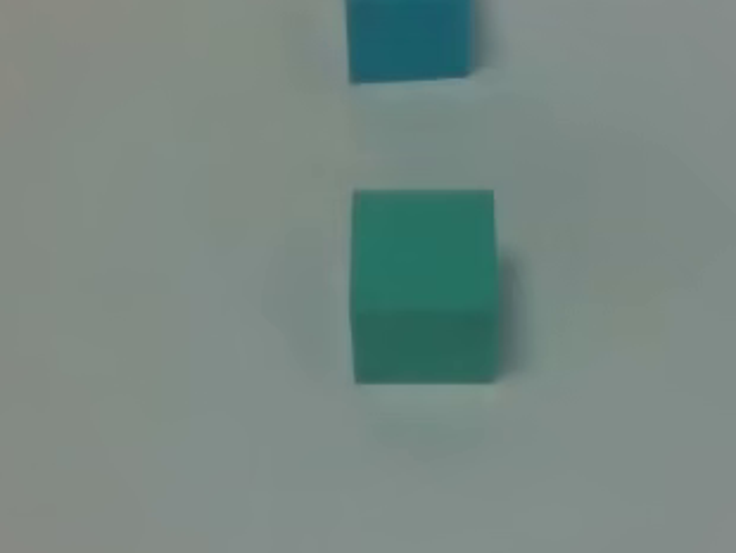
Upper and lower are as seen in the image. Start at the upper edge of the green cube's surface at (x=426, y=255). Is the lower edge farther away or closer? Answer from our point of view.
closer
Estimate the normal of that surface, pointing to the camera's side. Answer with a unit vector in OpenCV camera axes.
[-0.01, -0.59, -0.81]
